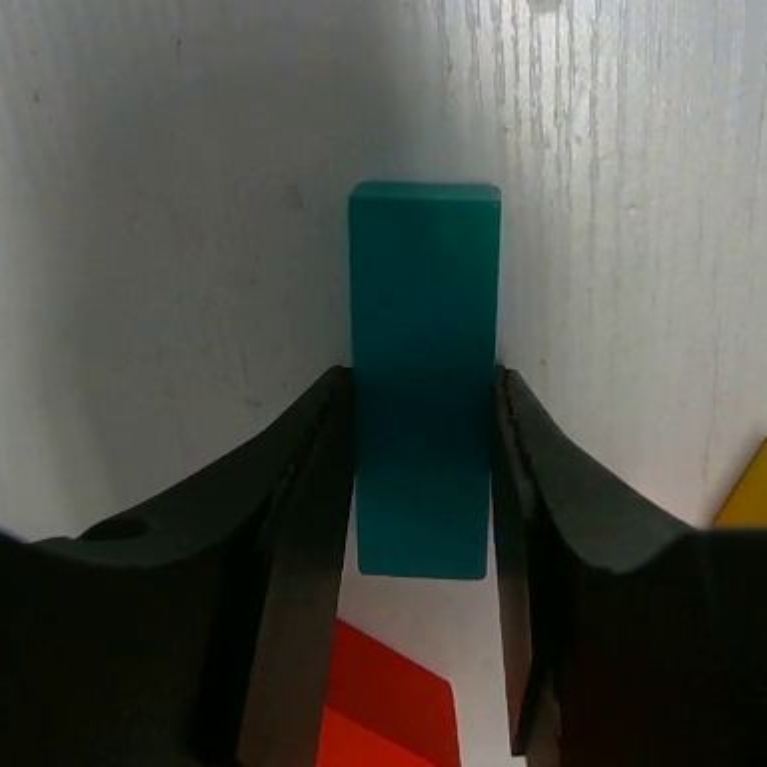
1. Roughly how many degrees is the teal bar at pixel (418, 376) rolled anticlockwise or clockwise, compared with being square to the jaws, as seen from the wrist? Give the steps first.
Ends: upper (420, 183); lower (416, 578)
Axis, lower to upper (right, down, forward): x=-0.01, y=-0.91, z=-0.42
Fingers: x=0.06, y=-0.84, z=0.54
Result: 1° clockwise
